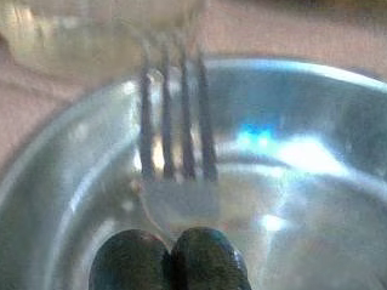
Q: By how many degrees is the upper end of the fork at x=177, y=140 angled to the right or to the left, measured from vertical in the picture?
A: To the left by 3 degrees
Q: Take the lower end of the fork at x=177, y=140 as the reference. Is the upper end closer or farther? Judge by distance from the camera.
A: Farther
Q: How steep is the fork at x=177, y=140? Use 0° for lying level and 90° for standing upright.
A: 32 degrees
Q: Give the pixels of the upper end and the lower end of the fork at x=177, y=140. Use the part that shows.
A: x=173, y=36 and x=182, y=238
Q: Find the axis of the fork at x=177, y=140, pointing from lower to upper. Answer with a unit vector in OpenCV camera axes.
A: x=-0.05, y=-0.98, z=0.18
